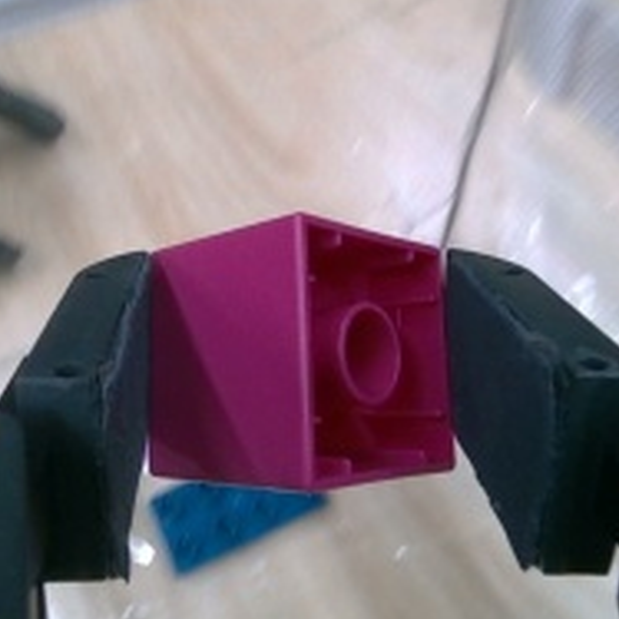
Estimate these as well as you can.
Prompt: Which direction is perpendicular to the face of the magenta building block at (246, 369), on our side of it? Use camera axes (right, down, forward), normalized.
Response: x=-0.54, y=-0.01, z=-0.84

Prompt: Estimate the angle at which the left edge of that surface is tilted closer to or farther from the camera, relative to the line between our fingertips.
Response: 39 degrees farther from the camera

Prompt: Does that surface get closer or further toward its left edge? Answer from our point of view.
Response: further

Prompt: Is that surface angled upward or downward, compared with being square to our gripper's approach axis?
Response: upward

